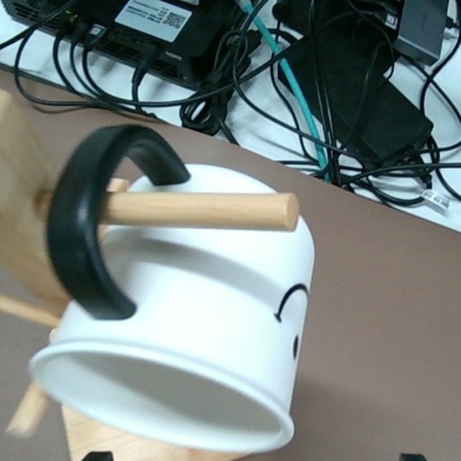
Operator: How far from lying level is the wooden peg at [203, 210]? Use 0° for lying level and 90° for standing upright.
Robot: 23°
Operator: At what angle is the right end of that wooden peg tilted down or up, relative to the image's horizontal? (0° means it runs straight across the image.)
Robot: 0°
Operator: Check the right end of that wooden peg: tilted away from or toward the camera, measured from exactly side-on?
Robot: toward
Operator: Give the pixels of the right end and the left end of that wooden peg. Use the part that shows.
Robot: [299, 211] and [102, 210]
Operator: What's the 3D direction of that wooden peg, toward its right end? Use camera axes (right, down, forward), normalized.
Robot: x=0.88, y=0.02, z=-0.47
